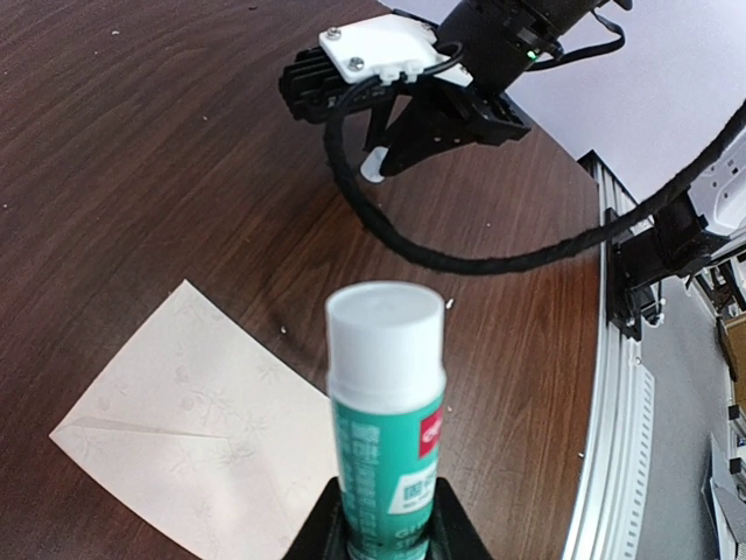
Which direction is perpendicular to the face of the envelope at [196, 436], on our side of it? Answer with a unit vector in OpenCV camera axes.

(0.44, -0.40, -0.80)

